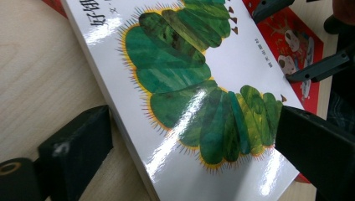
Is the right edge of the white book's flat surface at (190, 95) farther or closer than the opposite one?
Farther.
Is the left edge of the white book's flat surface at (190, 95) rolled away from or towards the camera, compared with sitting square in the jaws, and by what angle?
Towards by 25 degrees.
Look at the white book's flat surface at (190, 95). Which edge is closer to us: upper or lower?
Lower.
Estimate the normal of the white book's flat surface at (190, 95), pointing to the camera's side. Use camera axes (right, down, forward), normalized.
[0.42, -0.28, -0.86]
